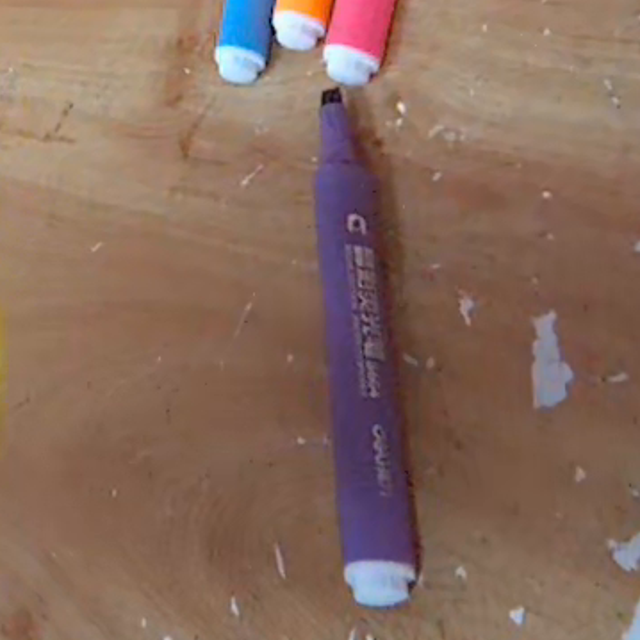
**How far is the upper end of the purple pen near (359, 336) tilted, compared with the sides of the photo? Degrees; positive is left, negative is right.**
5

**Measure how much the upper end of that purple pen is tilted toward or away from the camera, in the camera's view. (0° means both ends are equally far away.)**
25 degrees away

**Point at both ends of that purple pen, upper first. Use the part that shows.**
(337, 87) and (383, 607)

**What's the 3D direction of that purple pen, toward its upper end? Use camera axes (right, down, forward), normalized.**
(-0.05, -0.91, 0.41)

